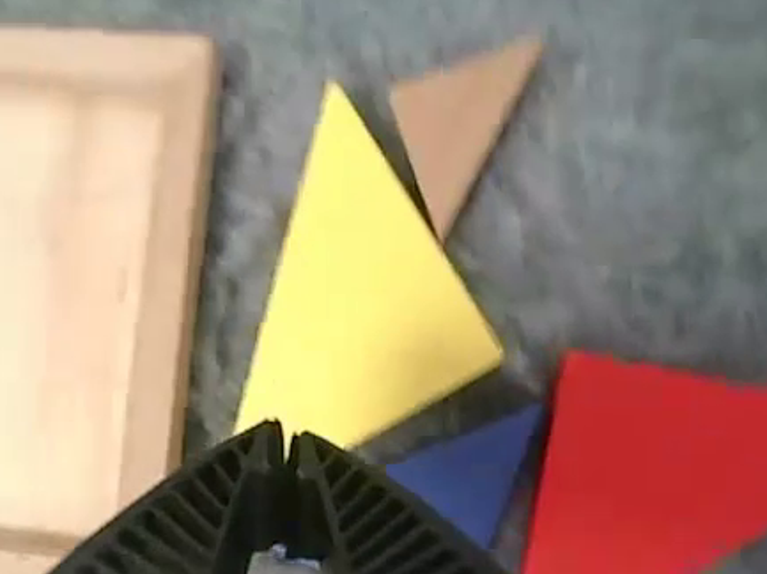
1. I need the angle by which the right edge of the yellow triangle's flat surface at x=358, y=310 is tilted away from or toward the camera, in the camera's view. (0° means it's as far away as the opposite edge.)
8 deg toward the camera
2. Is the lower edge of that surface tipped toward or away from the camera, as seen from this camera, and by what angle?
7 deg toward the camera
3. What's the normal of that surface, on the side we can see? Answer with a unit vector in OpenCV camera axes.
(-0.10, -0.14, -0.98)
